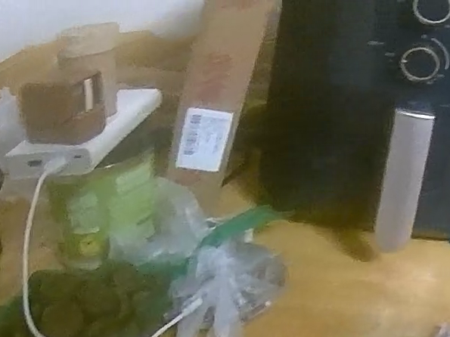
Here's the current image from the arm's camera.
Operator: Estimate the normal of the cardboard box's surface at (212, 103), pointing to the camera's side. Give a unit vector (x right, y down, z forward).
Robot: [-0.01, 0.33, -0.94]
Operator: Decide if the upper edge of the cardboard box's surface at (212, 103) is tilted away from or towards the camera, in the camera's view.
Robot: Towards the camera
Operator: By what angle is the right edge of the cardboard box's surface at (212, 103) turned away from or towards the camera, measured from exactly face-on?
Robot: Towards the camera by 2°
